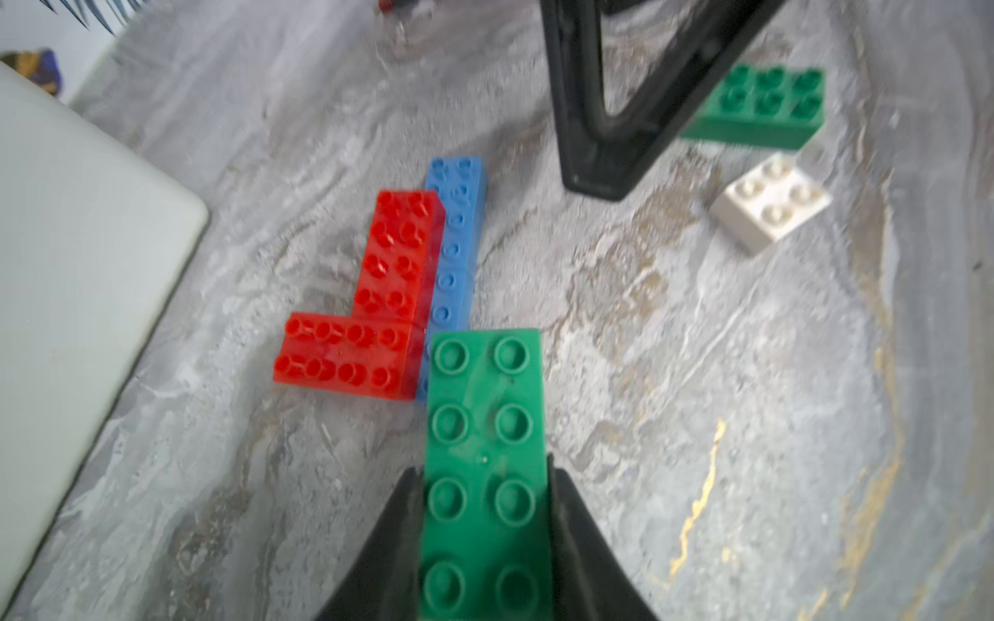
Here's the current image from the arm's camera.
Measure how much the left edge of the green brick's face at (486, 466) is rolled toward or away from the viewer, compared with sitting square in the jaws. 4 degrees away from the viewer.
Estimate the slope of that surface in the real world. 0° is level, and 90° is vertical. 6 degrees.
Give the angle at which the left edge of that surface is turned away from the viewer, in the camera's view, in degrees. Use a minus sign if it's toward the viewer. 5
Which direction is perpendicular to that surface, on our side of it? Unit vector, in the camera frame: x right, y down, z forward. [-0.05, -0.25, -0.97]
